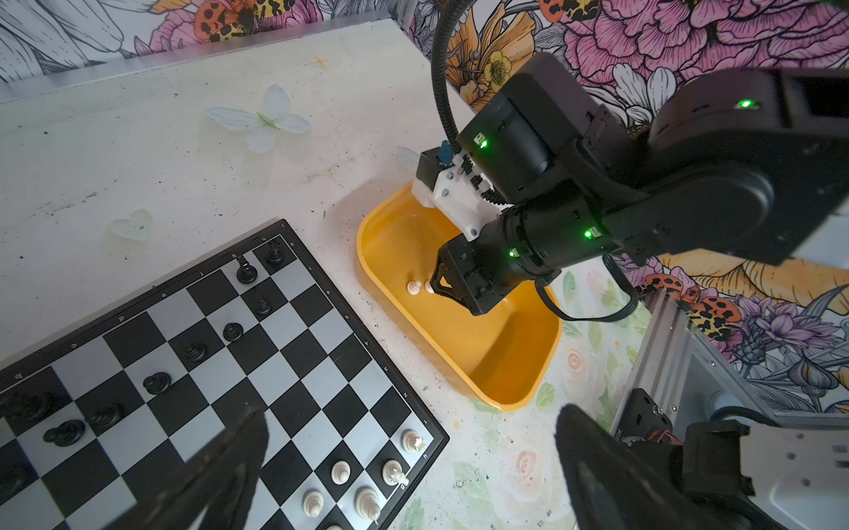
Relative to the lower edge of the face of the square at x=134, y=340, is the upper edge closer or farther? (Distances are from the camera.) Farther
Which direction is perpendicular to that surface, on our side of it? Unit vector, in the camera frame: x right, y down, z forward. x=0.37, y=-0.37, z=-0.85
